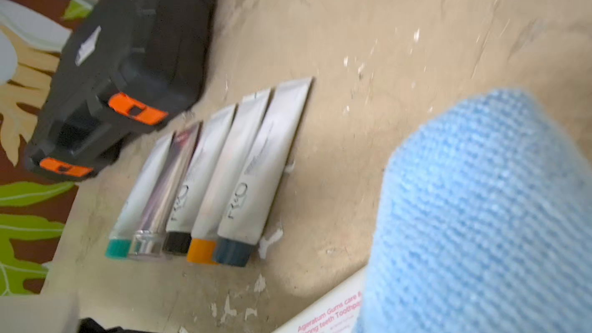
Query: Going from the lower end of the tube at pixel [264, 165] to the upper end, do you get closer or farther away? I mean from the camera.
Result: Farther away
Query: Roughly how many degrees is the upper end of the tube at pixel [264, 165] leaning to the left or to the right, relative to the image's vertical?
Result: To the right by 21°
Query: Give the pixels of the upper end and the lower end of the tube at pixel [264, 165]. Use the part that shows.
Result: [299, 72] and [226, 264]
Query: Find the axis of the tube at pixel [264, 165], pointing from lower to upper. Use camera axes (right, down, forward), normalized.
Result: (0.32, -0.90, 0.28)
